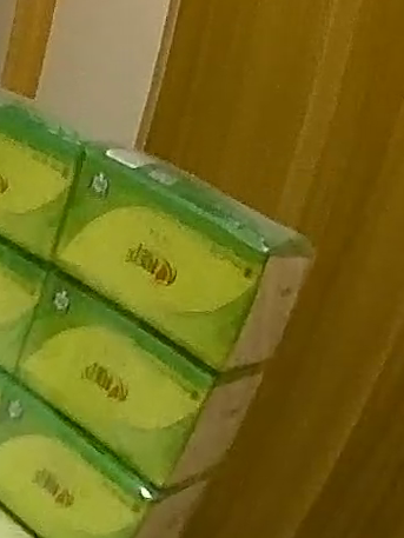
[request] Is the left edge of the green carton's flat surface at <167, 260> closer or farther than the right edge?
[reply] farther
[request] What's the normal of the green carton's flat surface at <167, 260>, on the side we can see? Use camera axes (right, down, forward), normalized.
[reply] x=-0.38, y=-0.01, z=-0.93
